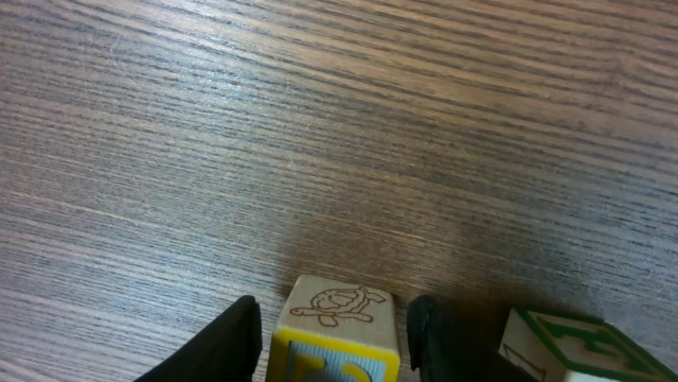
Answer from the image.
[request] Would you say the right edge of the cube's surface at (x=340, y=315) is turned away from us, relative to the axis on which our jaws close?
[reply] yes
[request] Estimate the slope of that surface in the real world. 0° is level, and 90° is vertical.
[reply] 87°
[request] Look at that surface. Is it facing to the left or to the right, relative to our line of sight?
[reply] to the right
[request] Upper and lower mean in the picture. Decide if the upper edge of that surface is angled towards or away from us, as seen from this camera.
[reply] away from us
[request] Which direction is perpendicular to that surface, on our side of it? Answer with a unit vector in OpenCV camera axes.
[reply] (0.19, -0.96, -0.21)
